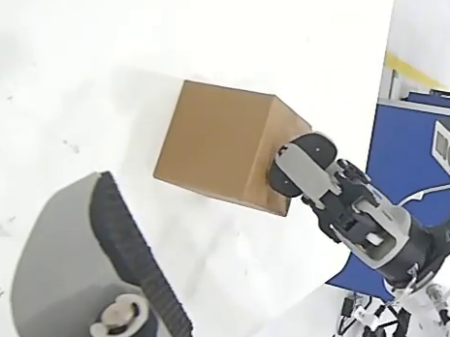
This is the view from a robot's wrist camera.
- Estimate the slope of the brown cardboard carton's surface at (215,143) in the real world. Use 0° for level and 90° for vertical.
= 88 degrees
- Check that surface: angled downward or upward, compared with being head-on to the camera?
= up
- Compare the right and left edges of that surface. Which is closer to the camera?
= right
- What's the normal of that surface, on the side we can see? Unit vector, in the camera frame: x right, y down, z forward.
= x=-0.49, y=-0.20, z=-0.85
